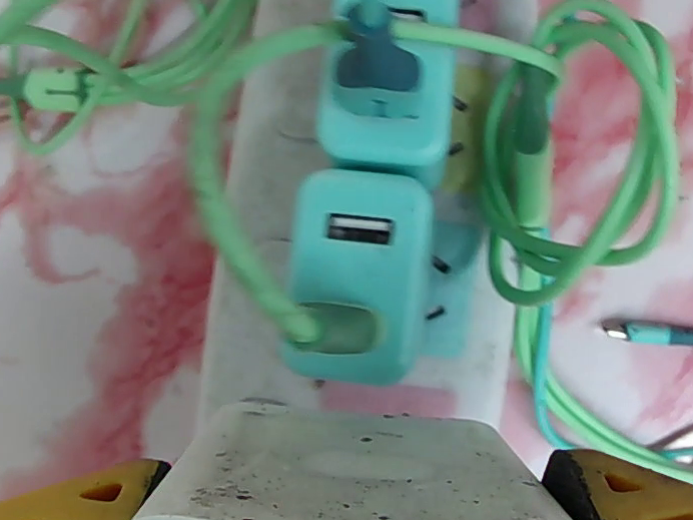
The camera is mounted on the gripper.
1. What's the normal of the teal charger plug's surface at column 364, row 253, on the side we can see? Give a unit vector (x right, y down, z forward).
(-0.09, -0.03, -1.00)
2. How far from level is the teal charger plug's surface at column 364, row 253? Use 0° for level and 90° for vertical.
1°
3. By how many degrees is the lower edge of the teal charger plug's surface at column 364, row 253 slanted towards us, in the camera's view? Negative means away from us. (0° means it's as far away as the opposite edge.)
2
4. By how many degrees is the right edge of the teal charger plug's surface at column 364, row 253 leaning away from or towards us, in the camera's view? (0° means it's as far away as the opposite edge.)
3° towards
